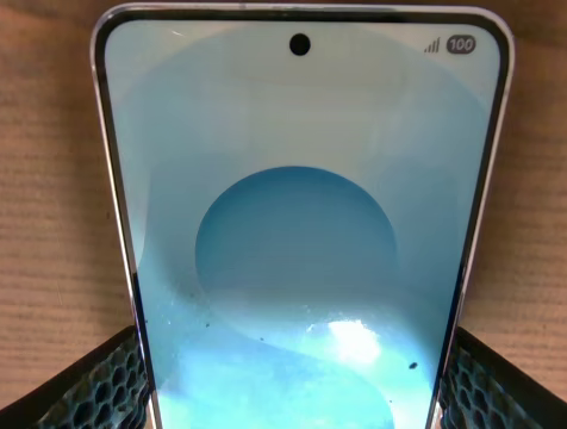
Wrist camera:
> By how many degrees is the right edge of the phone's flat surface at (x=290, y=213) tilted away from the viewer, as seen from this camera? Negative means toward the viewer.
-2
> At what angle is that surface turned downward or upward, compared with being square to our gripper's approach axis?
Up by 6°.
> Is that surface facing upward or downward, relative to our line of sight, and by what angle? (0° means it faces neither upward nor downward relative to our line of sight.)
Down by 20°.
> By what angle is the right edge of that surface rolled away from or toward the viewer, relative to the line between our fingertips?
Toward by 2°.
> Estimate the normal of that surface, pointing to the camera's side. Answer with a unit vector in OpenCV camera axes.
x=-0.04, y=0.34, z=-0.94
